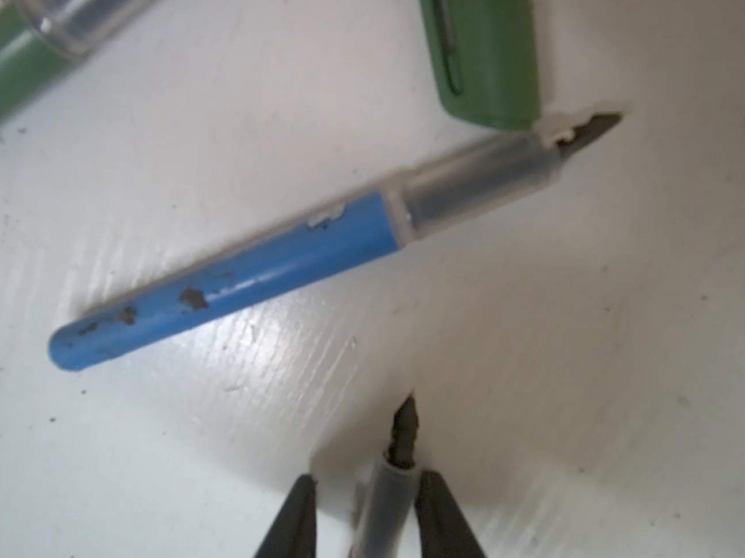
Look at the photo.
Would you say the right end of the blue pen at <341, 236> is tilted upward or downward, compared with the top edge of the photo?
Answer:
Upward.
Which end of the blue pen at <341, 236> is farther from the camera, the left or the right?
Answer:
The left end.
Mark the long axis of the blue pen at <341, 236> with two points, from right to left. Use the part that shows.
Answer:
<621, 118> and <51, 358>
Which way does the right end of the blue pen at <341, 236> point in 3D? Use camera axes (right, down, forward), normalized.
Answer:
(0.93, -0.35, -0.09)
